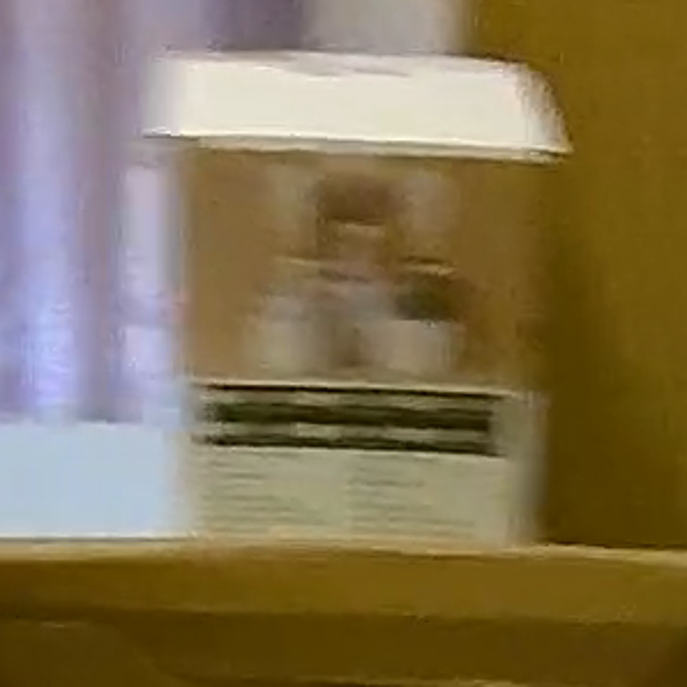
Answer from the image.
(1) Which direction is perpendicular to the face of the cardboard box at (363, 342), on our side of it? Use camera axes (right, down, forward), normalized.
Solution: x=0.04, y=0.38, z=-0.92
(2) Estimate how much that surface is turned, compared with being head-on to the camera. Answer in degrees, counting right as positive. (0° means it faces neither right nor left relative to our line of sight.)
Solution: 3
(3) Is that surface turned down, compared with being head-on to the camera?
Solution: Yes
